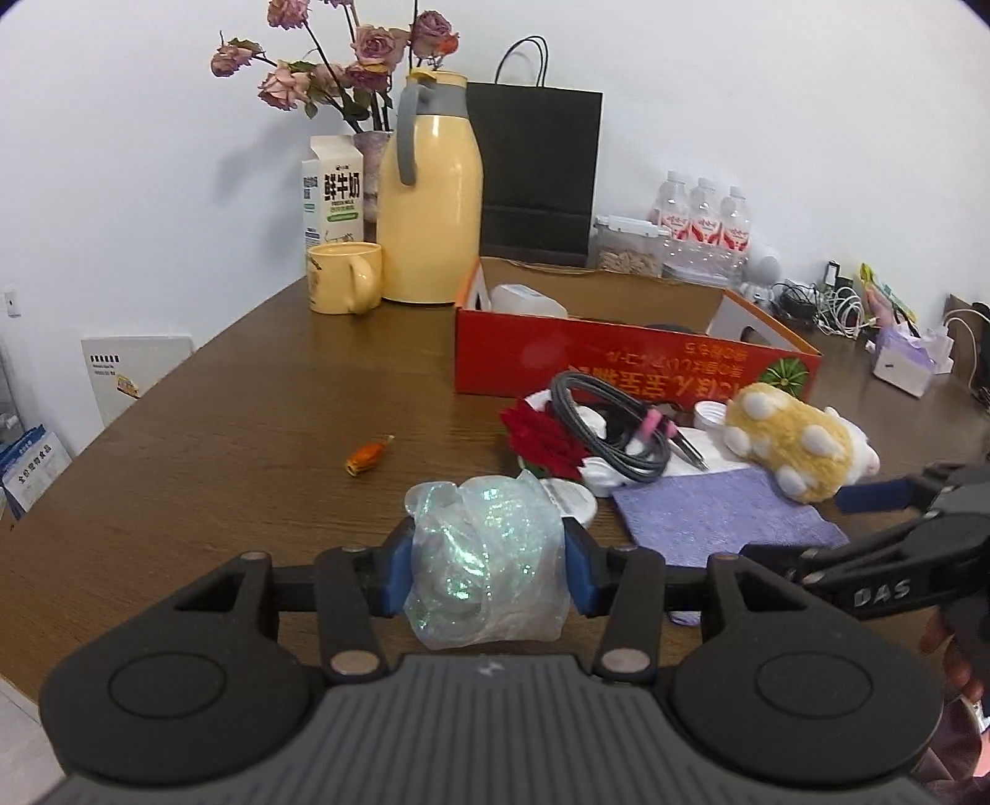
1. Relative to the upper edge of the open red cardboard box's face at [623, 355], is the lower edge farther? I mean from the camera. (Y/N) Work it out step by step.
Normal (right, down, forward): x=-0.03, y=0.51, z=-0.86
Result: Y
